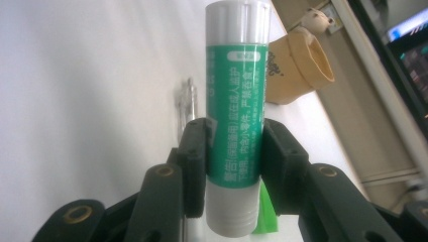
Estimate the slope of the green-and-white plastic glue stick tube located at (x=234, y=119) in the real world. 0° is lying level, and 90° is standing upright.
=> 30 degrees
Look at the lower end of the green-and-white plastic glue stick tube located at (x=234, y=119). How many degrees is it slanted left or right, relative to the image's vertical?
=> 0 degrees
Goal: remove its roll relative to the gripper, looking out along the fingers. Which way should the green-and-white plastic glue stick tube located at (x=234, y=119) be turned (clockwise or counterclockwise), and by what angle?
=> turn it 2 degrees clockwise
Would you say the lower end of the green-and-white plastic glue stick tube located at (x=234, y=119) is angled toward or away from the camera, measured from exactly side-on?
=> away
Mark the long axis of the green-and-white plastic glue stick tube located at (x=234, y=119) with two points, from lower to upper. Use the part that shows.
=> (x=233, y=236) and (x=234, y=0)
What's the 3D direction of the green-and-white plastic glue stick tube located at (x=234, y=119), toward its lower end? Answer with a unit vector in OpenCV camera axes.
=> (0.02, 0.97, 0.24)
